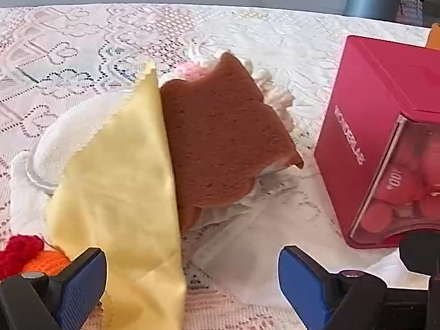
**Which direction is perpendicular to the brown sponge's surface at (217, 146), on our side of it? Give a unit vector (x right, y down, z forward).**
x=-0.21, y=0.07, z=-0.98

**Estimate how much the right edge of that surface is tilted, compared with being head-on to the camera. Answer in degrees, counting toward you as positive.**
12

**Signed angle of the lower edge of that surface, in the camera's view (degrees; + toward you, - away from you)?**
-2

